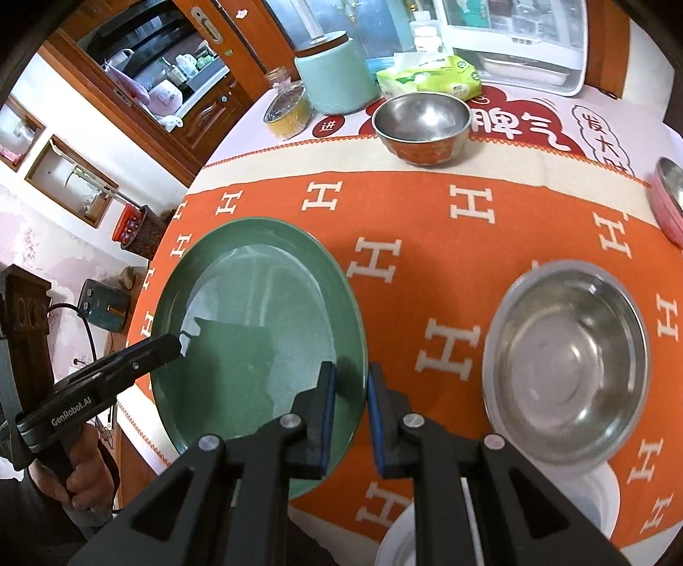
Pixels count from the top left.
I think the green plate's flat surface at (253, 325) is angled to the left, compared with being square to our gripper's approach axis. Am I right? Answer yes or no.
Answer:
Yes
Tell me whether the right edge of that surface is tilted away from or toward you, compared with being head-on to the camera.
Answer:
Toward
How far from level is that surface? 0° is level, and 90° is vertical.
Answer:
13°
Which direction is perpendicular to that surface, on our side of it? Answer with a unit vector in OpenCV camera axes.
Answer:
[-0.35, -0.16, -0.92]
